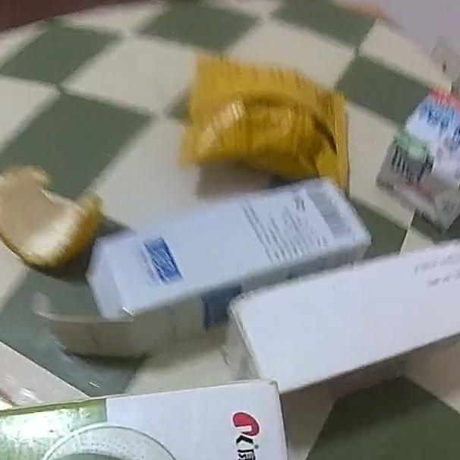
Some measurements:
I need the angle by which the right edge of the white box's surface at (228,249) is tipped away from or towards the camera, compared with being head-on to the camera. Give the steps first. Normal (right, down, forward): x=0.07, y=-0.58, z=-0.81
Result: 5° away from the camera
